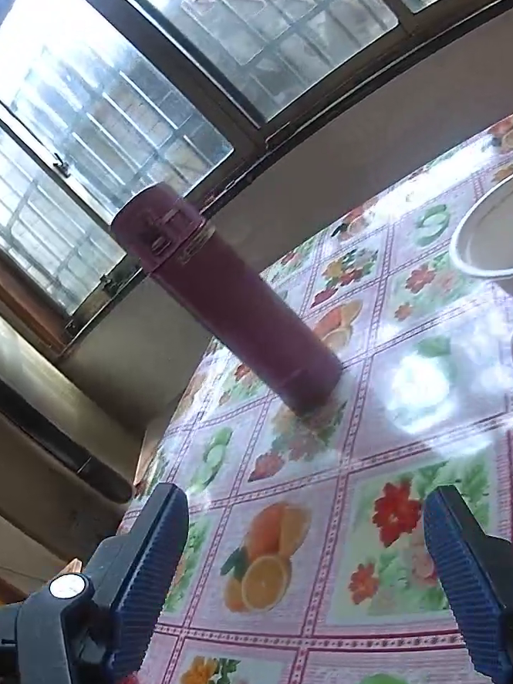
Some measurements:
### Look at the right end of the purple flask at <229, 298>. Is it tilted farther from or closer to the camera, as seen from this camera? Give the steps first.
Ends: right <329, 397>; left <131, 199>
Axis, left to right (right, down, forward): [0.67, 0.66, 0.35]
Result: farther

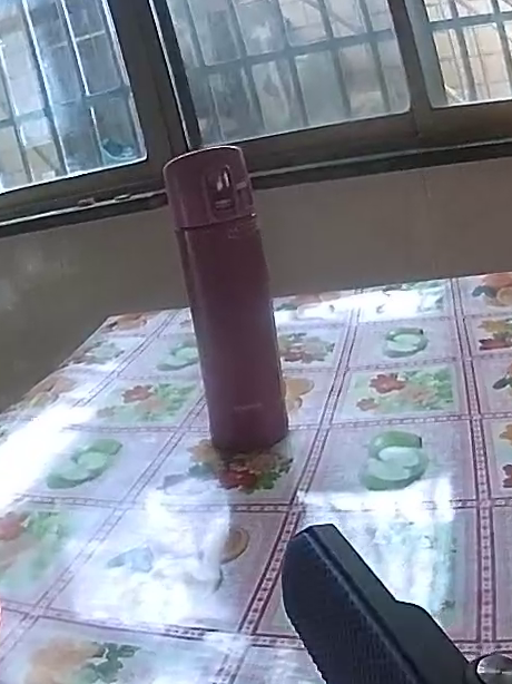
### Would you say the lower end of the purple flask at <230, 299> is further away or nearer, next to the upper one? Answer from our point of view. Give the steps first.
Ends: lower <256, 450>; upper <197, 150>
Axis, upper to lower (right, down, forward): [0.16, 0.92, 0.34]
Result: further away

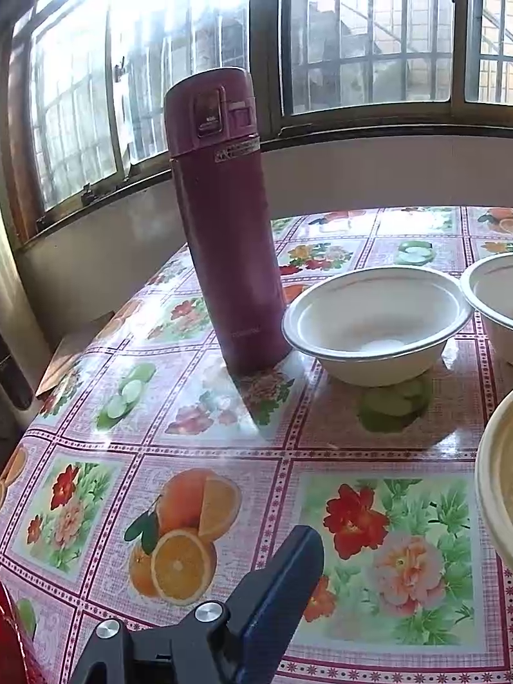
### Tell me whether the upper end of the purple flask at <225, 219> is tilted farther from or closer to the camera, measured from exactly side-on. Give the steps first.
Ends: upper <213, 69>; lower <259, 370>
Axis, lower to upper (right, down, forward): [-0.24, -0.82, -0.53]
Result: closer

